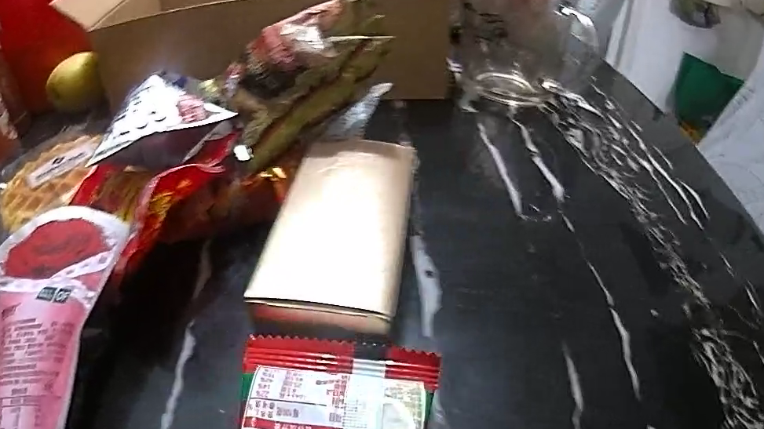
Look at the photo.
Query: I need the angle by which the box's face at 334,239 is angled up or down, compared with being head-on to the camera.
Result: 49 degrees up
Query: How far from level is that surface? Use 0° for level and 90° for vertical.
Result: 1 degree
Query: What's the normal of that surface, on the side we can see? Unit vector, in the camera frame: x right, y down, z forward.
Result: [0.04, -0.78, -0.62]
